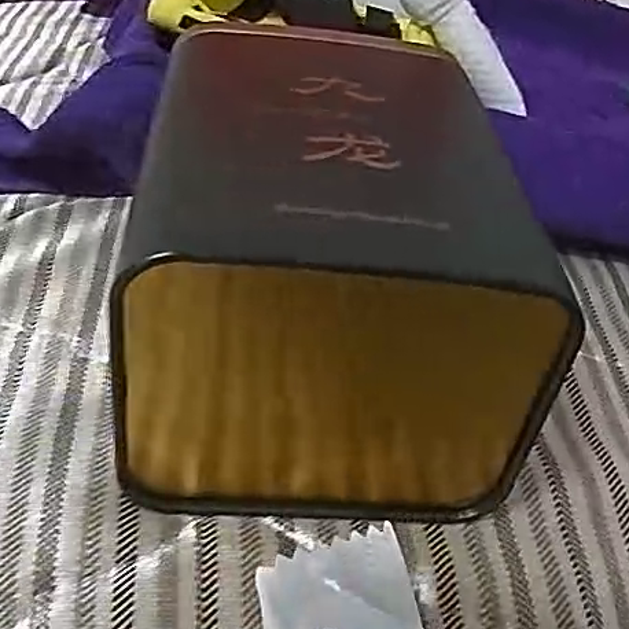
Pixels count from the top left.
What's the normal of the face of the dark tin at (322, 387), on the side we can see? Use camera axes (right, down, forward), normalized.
(0.06, 0.62, -0.78)

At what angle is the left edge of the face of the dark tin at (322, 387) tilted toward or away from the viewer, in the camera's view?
5 deg toward

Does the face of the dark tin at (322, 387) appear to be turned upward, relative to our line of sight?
No

